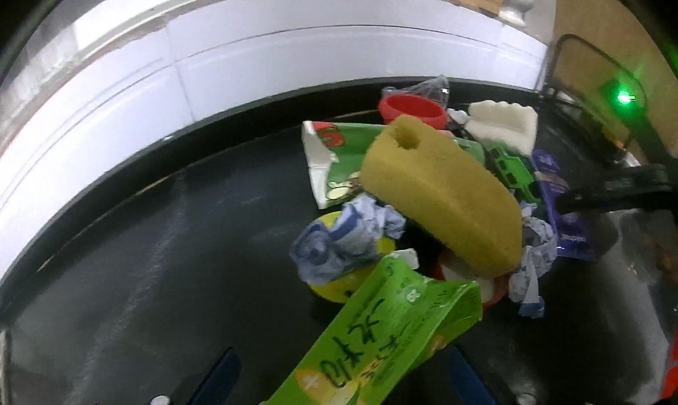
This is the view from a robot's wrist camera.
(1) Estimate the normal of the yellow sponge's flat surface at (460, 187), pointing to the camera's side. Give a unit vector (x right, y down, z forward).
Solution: x=0.20, y=-0.44, z=-0.88
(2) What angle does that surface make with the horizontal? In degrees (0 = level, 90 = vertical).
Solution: 21 deg
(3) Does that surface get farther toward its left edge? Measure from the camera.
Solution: no
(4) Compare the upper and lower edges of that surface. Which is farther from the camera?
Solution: upper
